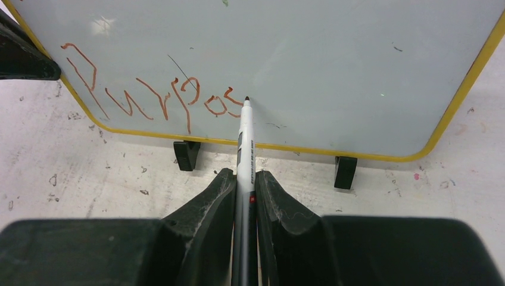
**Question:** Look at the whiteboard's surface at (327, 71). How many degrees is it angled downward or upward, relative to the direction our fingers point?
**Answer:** up by 3°

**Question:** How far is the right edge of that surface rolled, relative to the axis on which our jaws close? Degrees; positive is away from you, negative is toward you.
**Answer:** -17

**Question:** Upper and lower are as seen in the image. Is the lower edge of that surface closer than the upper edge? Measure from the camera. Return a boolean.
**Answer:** false

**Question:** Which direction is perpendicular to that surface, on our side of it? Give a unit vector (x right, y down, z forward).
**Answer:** x=-0.28, y=0.70, z=-0.66

